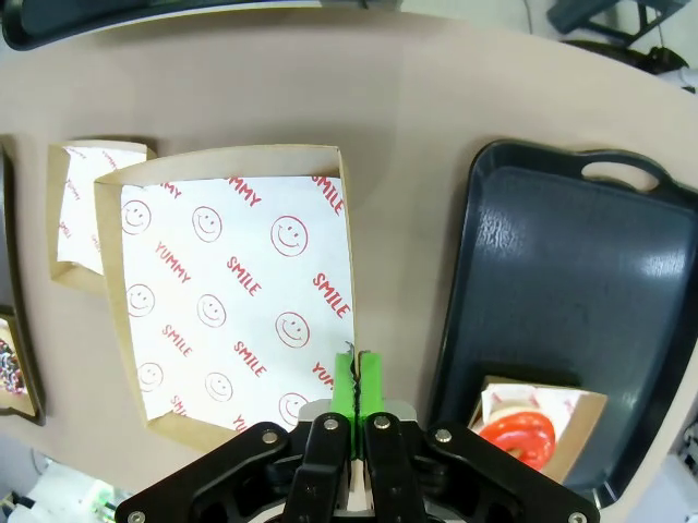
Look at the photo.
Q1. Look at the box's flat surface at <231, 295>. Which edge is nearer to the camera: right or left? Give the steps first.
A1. Normal (right, down, forward): x=-0.28, y=0.21, z=-0.94
Result: right

